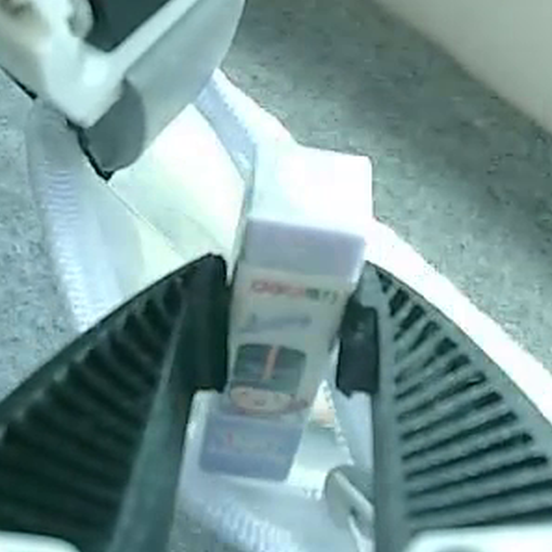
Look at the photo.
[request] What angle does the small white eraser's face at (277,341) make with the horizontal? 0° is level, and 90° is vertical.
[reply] 88 degrees
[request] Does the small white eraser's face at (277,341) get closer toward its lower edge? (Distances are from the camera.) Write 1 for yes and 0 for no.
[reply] 0
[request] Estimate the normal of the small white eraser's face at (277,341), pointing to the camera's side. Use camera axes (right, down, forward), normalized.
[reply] (-0.05, 0.76, -0.65)
